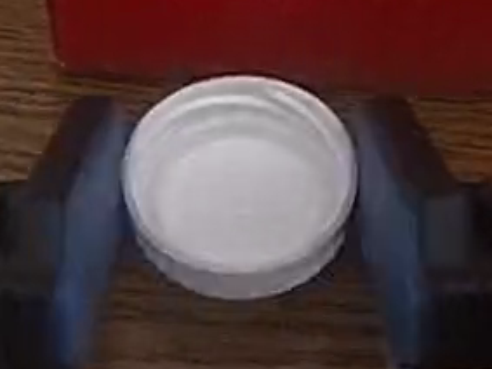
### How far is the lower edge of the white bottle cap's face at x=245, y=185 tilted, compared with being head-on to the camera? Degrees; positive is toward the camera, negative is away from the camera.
24

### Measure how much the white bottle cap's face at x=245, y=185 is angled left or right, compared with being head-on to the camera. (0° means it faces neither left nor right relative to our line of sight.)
1° left.

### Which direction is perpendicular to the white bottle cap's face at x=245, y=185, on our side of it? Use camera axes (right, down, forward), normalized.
(-0.02, -0.41, -0.91)

